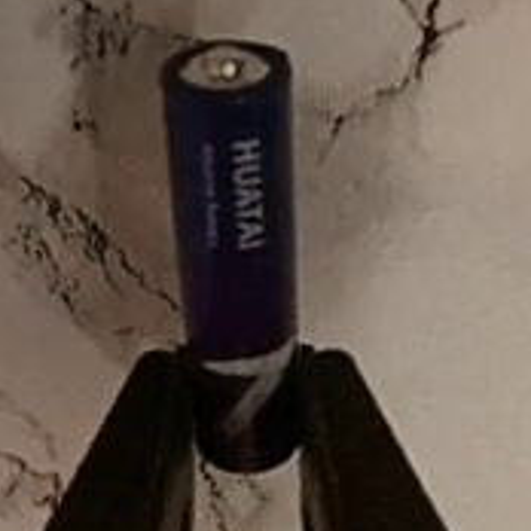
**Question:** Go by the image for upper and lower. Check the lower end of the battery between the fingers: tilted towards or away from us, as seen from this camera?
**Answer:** Away

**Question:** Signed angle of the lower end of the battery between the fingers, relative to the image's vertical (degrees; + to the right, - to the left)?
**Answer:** 4

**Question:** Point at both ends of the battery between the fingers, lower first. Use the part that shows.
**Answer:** 256,471 and 223,40

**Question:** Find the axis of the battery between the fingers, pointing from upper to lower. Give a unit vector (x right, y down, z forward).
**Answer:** [0.06, 0.90, 0.42]

